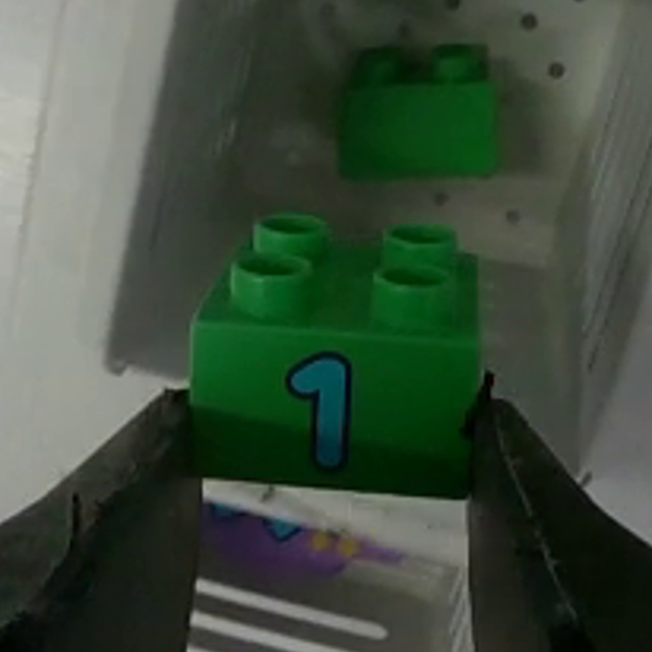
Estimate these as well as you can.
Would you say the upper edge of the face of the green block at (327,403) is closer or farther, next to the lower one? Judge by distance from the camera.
closer
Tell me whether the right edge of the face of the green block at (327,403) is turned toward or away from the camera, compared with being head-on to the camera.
toward
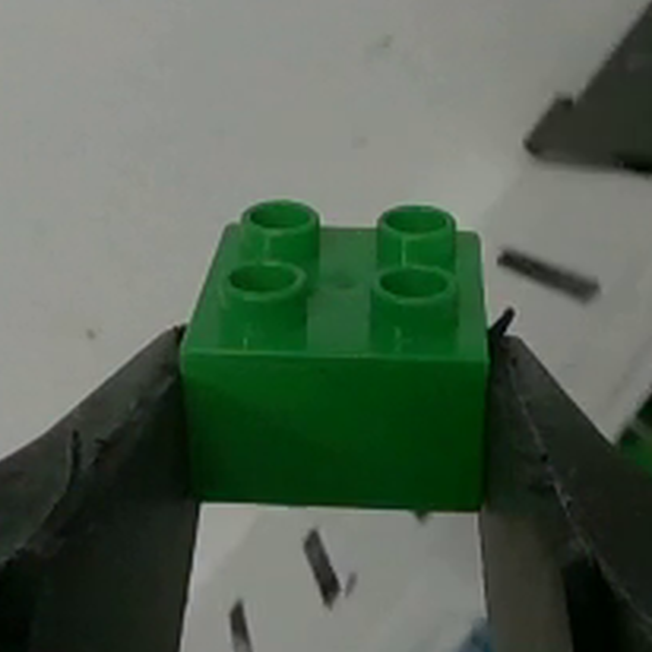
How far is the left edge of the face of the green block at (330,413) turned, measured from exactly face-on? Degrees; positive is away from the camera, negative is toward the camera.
3
